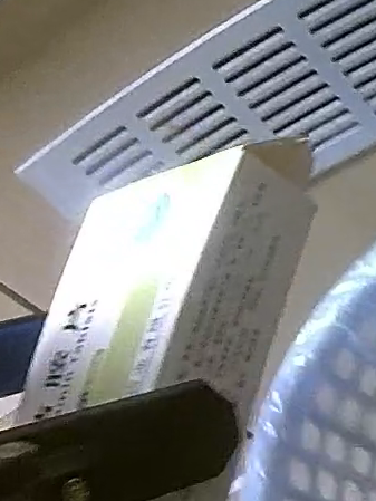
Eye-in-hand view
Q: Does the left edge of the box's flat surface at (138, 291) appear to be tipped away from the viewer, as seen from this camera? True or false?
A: True.
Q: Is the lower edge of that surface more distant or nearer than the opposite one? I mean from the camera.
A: Nearer.
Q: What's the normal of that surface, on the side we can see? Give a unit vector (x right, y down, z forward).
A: x=-0.71, y=-0.51, z=-0.49
